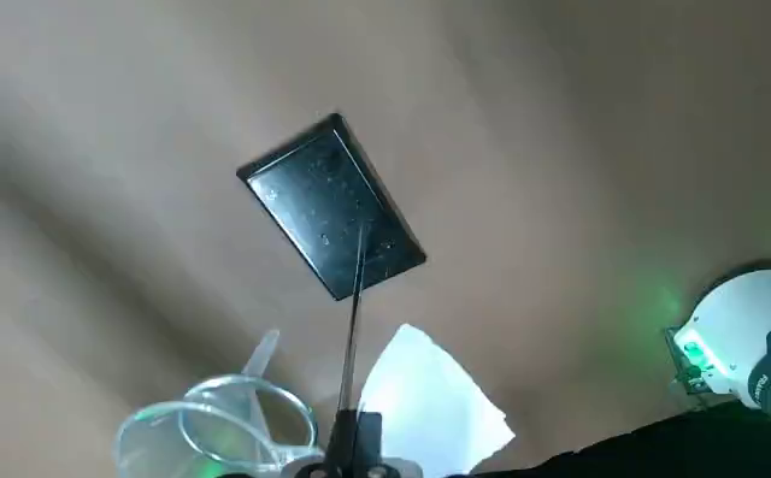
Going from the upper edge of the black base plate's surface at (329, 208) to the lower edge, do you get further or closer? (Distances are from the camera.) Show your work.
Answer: Normal (right, down, forward): (0.00, 0.49, -0.87)
Result: further
